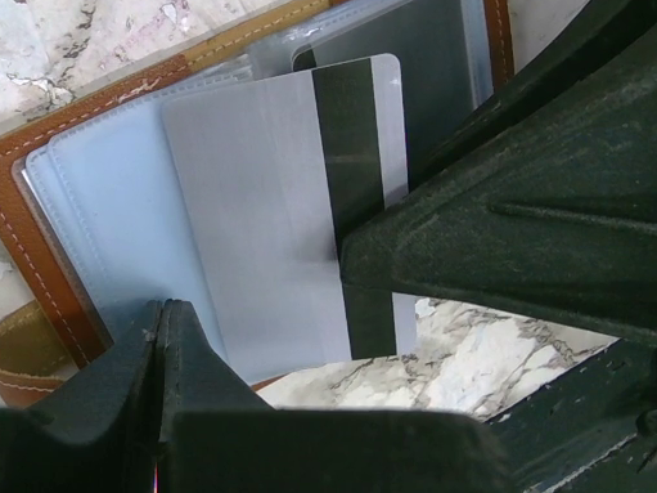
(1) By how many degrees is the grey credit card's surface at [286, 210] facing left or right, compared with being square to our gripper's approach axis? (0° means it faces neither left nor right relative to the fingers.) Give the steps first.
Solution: Normal (right, down, forward): [0.11, 0.43, -0.90]
Fingers: [-0.16, -0.77, 0.62]
Result: left by 7 degrees
